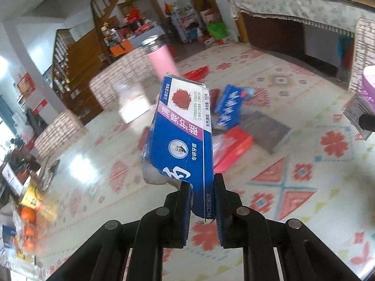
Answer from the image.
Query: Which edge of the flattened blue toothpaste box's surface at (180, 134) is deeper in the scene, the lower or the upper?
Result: The upper edge.
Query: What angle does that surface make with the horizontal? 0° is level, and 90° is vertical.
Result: 42 degrees.
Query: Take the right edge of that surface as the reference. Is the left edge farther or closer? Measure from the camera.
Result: Closer.
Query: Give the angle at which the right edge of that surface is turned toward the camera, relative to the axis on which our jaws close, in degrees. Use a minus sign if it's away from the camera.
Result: -21
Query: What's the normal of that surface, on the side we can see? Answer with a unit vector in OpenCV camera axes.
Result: x=0.31, y=-0.53, z=-0.79
